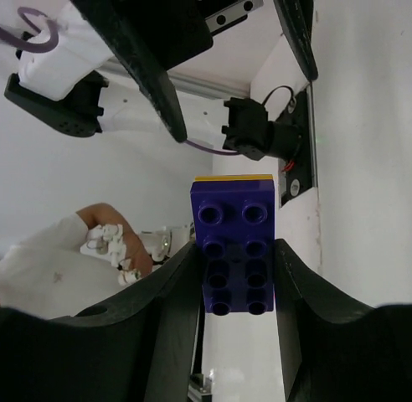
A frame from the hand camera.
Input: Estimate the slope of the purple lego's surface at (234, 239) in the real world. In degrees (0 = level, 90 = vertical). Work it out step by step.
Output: Normal (right, down, forward): (-0.08, 0.40, -0.91)
Up: (-0.96, -0.13, -0.24)
Result: 76°
